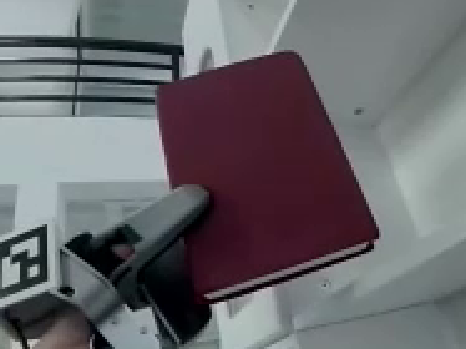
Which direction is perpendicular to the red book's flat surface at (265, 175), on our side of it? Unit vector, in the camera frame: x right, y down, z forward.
[-0.15, -0.47, -0.87]
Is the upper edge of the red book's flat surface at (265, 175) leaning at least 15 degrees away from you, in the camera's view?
yes
